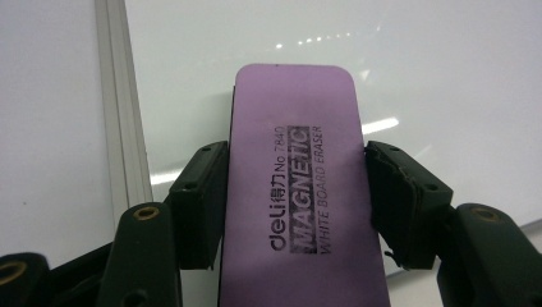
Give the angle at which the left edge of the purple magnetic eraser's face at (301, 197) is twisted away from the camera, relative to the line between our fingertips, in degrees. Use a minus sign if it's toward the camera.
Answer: -2
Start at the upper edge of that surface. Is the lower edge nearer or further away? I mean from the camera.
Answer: Nearer.
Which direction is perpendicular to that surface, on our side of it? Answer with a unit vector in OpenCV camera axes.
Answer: (0.03, -0.42, -0.91)
